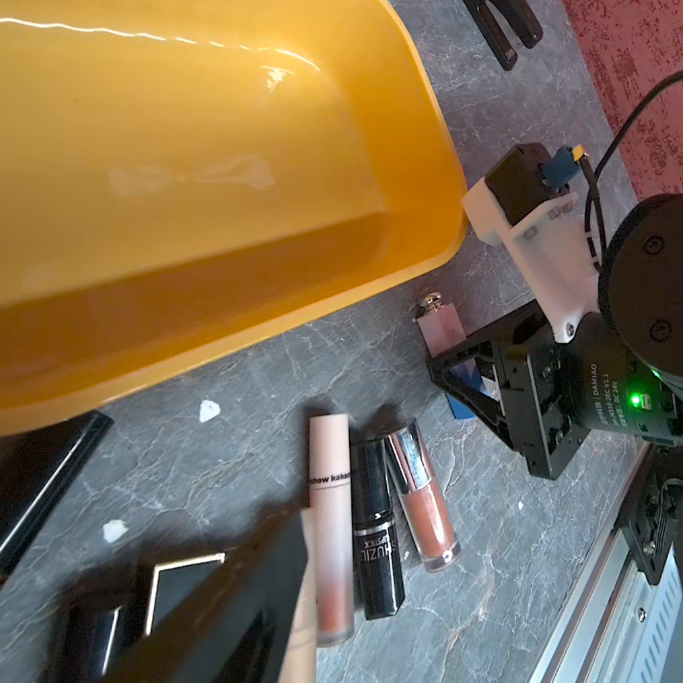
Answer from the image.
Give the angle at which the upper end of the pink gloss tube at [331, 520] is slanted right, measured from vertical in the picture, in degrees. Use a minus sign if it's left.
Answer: -2
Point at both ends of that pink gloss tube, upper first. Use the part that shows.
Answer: [326, 414] and [336, 644]
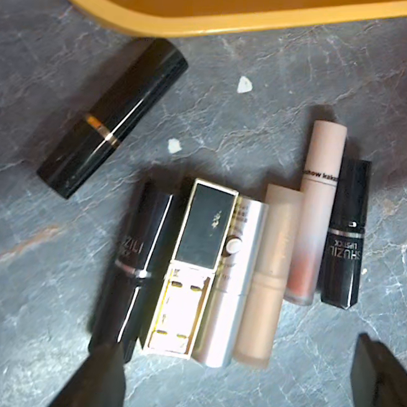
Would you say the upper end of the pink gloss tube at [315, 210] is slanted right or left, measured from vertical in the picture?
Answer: right
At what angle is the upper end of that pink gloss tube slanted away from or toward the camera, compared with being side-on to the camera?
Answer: toward by 4°
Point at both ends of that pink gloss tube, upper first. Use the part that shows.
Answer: [331, 121] and [299, 305]
